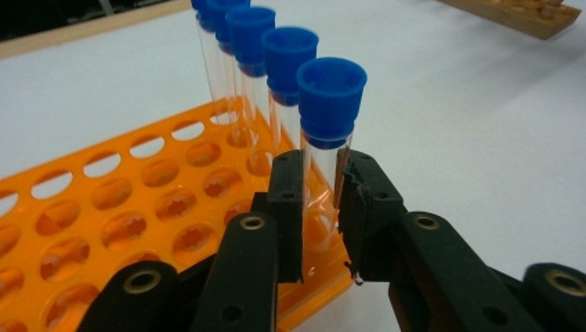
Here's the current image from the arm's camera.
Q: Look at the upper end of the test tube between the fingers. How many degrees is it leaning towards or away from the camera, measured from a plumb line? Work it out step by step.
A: Ends: upper x=333, y=58; lower x=316, y=251
Axis, lower to upper (right, down, forward): [-0.01, -0.73, -0.68]
Up: [-0.01, -0.65, -0.76]
Result: 7 deg away
